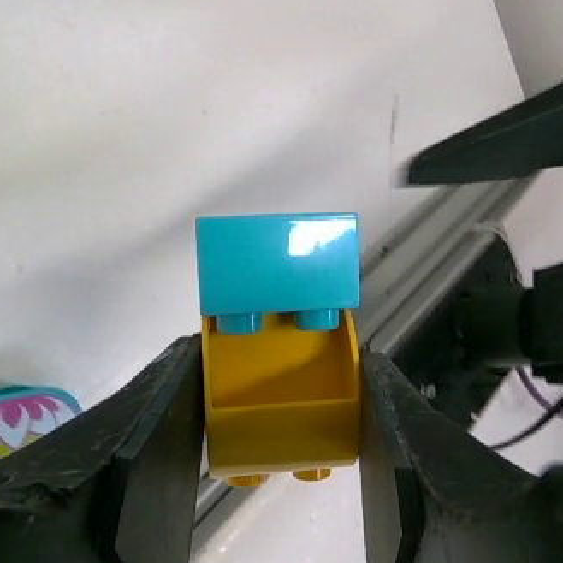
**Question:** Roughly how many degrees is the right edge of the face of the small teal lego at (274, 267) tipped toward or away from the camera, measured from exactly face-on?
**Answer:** 6 deg away.

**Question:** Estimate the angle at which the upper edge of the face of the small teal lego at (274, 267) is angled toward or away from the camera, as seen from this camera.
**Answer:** 5 deg toward.

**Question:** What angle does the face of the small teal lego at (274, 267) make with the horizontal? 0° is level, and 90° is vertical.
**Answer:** 38 deg.

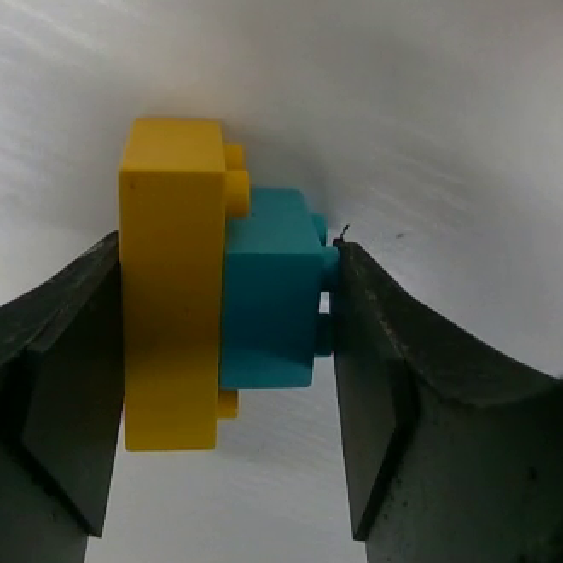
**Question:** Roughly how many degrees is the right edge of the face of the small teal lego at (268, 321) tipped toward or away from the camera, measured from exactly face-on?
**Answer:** 7 deg away.

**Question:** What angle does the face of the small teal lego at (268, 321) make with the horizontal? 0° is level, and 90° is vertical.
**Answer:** 2 deg.

